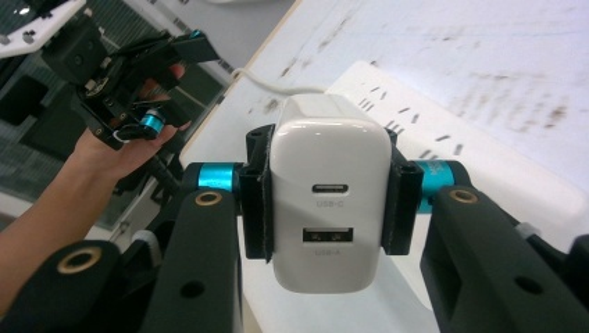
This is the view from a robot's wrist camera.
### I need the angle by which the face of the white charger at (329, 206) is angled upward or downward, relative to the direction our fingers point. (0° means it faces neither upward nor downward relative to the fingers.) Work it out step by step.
Normal (right, down, forward): (-0.02, 0.33, -0.95)
Fingers: (-0.01, -0.31, 0.95)
Result: 1 deg downward

